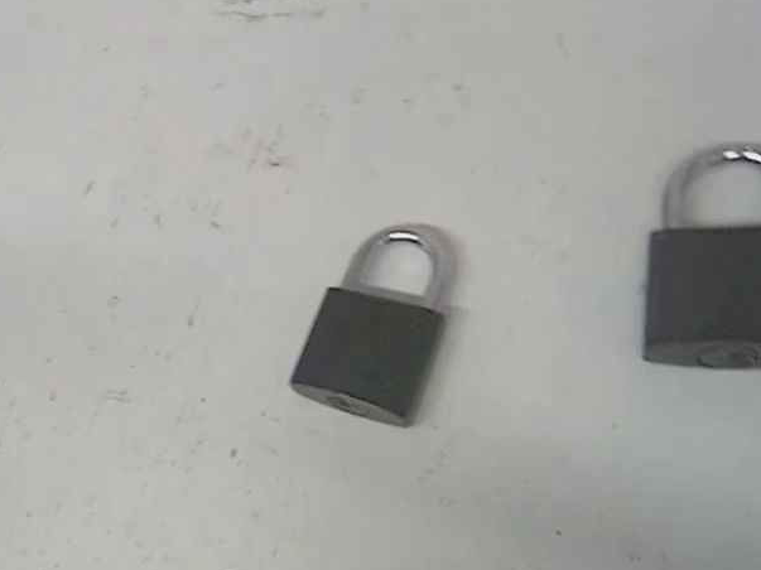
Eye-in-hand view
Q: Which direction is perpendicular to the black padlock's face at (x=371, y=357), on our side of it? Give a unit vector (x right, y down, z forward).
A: x=-0.21, y=-0.51, z=-0.83
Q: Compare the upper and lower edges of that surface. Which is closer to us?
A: Lower
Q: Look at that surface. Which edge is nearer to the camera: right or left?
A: Right
